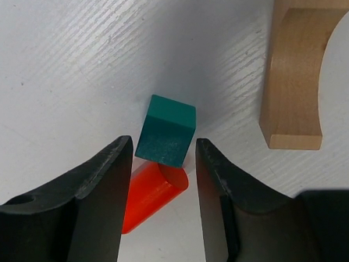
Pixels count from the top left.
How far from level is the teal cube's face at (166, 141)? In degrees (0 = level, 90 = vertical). 1°
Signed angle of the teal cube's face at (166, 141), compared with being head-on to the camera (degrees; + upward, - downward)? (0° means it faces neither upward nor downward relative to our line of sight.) -30
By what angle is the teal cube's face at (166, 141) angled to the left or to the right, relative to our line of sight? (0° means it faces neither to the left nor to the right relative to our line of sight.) left by 5°
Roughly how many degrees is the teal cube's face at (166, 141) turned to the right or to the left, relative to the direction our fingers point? left by 3°
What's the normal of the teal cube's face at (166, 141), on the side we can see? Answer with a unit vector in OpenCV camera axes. [-0.05, 0.47, -0.88]
